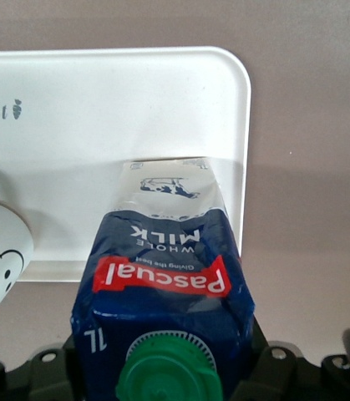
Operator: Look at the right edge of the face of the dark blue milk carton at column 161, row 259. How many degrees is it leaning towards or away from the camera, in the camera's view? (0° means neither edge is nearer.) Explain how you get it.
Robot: Normal (right, down, forward): (0.03, -0.92, -0.39)
Result: 0°
